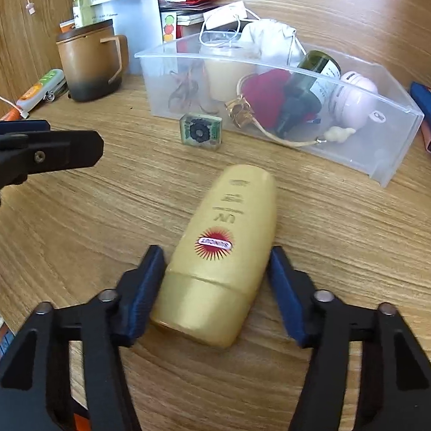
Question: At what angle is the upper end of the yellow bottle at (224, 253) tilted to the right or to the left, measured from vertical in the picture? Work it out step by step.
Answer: Ends: upper (256, 167); lower (189, 337)
Result: to the right by 21°

